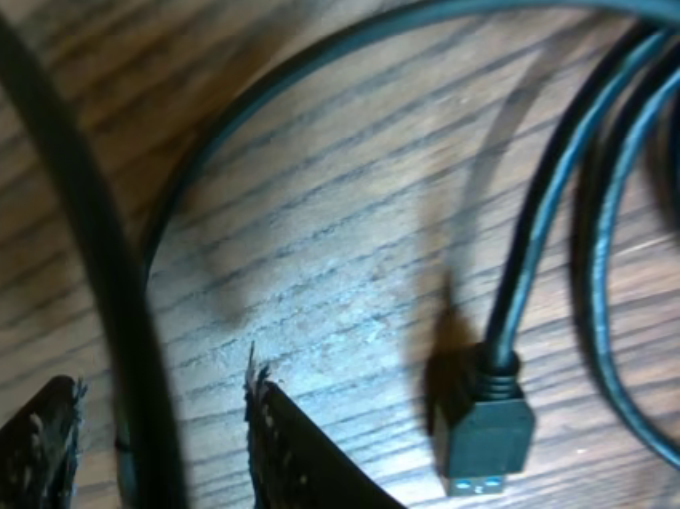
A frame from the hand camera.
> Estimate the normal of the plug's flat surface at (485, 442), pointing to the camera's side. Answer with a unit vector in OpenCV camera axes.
x=0.19, y=0.57, z=-0.80
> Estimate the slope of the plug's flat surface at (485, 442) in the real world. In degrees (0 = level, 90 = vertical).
10 deg
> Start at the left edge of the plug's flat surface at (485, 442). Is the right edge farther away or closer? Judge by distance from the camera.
Farther away
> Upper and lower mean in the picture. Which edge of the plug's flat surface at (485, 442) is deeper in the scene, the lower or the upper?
Lower
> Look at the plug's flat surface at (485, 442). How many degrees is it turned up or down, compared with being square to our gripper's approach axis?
6 deg down
